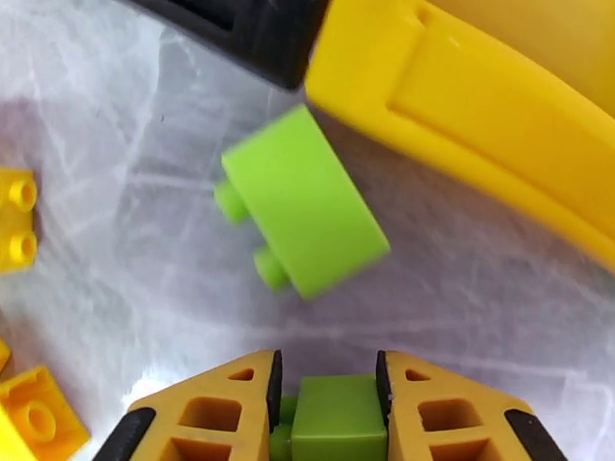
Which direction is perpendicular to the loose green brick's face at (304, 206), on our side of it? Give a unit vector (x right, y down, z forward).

(-0.09, 0.13, -0.99)

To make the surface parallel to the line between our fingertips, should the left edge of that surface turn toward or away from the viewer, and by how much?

turn it toward the viewer by 3°

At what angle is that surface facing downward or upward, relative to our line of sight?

downward by 4°

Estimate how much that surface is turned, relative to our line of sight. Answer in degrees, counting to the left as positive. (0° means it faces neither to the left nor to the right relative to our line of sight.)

6

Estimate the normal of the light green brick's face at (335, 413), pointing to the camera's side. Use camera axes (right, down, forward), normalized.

(-0.03, -0.99, -0.15)

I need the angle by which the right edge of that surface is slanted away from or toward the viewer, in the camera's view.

toward the viewer by 2°

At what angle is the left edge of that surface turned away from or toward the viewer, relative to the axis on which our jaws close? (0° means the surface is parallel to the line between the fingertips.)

away from the viewer by 1°

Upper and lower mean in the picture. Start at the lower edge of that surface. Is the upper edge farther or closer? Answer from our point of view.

farther

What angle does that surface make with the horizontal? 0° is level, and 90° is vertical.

88°

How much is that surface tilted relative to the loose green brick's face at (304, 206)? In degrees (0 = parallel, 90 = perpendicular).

89°

